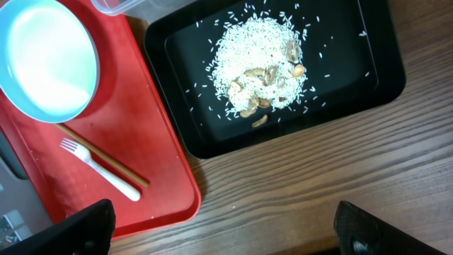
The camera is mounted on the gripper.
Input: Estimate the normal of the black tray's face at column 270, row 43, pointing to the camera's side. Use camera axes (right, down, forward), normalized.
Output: x=-0.17, y=0.24, z=-0.96
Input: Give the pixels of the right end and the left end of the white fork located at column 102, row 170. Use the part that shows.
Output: column 139, row 199 and column 63, row 139
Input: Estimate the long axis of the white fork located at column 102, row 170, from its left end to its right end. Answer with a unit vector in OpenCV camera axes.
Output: x=0.78, y=0.62, z=0.01
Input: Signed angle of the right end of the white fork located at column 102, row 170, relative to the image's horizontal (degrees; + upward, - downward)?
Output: -39
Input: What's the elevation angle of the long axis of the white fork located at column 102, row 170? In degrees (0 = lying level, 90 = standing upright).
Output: 1°.
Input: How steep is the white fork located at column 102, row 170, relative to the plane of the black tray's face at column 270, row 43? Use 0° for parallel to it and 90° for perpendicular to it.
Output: 0°.
